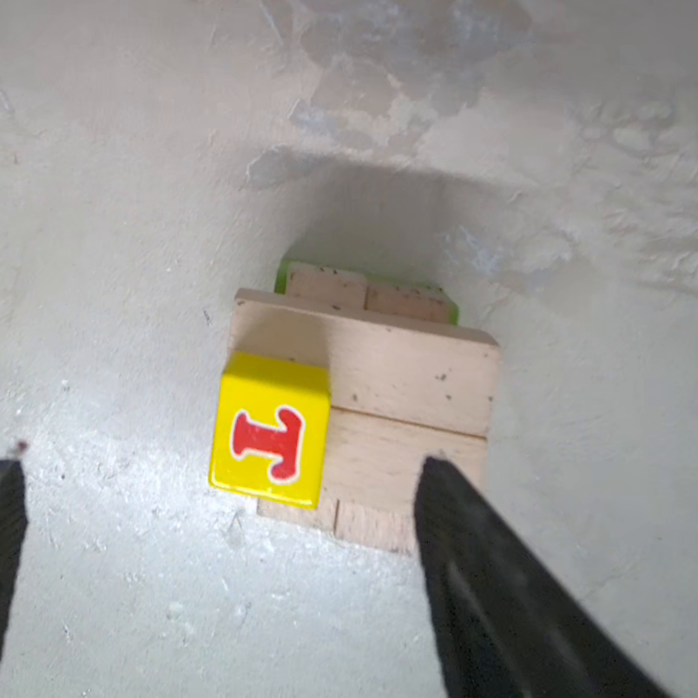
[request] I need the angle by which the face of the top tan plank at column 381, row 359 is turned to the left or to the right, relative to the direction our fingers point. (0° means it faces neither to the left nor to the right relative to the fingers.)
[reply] 11° left.
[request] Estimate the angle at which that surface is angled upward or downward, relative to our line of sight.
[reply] 16° down.
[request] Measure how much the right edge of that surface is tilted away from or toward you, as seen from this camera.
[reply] 6° away.
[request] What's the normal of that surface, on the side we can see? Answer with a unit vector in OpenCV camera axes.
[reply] (0.05, 0.27, -0.96)
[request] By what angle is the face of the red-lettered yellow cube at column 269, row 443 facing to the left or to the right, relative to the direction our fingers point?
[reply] 12° left.
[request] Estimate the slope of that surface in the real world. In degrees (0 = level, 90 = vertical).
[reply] 1°.
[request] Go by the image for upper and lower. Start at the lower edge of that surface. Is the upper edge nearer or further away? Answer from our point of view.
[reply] Nearer.
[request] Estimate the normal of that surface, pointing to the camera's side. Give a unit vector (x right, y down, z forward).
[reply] (0.03, 0.28, -0.96)
